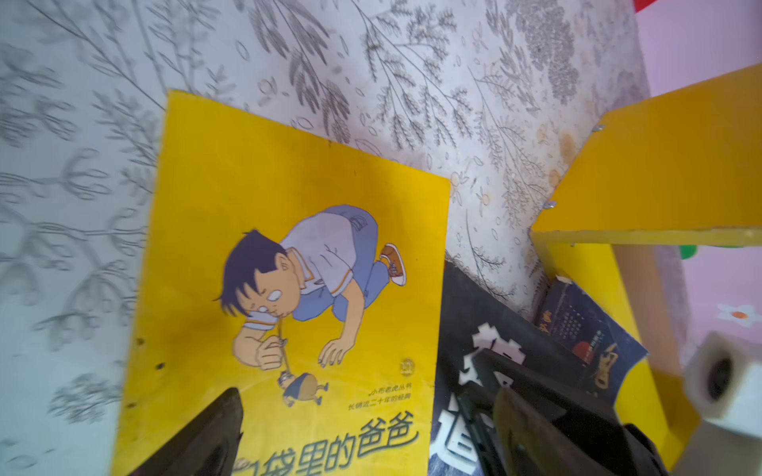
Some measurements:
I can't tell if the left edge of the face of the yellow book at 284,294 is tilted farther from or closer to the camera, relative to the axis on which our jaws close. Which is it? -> Closer to the camera
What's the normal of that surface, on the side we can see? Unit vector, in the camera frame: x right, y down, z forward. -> x=0.42, y=-0.03, z=-0.91
